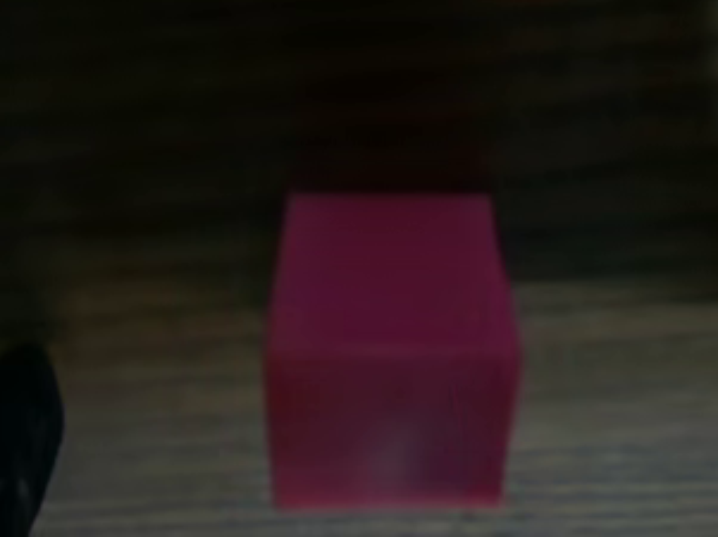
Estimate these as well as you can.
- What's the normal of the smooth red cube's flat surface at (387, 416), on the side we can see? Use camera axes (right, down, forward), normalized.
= x=-0.02, y=0.61, z=-0.80
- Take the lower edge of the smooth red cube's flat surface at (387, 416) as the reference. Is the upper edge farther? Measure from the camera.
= No.
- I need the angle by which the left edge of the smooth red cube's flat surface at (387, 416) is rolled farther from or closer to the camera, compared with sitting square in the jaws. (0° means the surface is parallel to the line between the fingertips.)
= Closer to the camera by 7°.
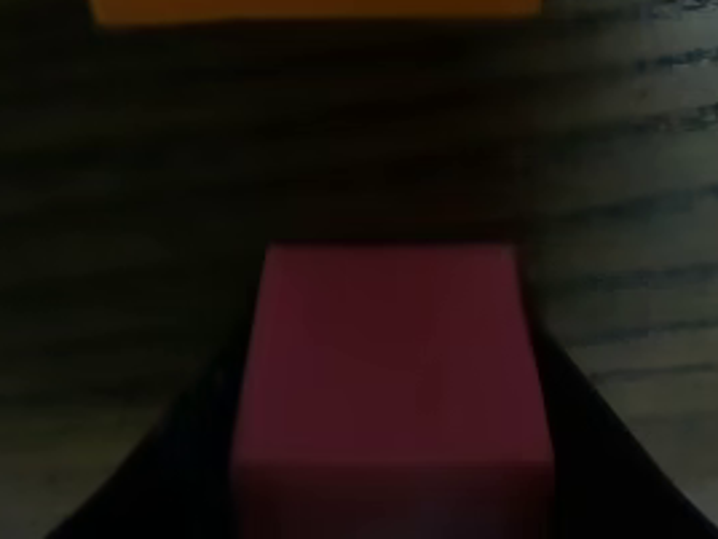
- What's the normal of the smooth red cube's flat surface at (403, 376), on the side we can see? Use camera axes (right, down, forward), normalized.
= x=-0.01, y=-0.71, z=-0.70
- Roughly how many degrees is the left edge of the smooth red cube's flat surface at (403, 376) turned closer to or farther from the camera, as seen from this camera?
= Closer to the camera by 2°.
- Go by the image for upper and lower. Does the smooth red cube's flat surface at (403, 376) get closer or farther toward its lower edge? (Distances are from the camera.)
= Closer.
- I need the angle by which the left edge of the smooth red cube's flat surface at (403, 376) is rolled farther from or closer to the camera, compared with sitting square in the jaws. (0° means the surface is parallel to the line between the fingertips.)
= Closer to the camera by 2°.
